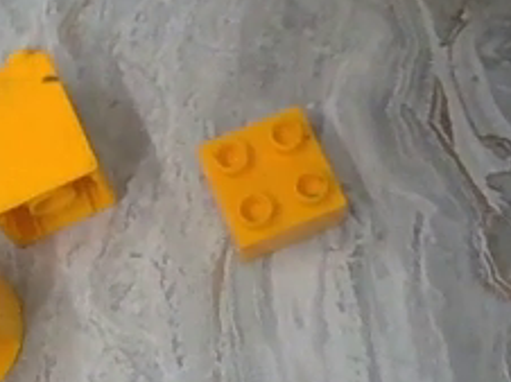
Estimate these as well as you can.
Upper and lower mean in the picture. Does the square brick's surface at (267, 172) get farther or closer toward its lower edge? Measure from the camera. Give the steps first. Normal (right, down, forward): x=-0.04, y=-0.32, z=-0.95
Result: Closer
